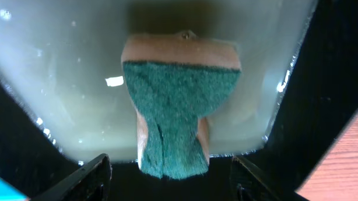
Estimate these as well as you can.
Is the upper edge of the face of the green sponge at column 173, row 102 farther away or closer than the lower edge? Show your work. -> Normal (right, down, forward): (-0.01, 0.59, -0.80)
Result: Closer
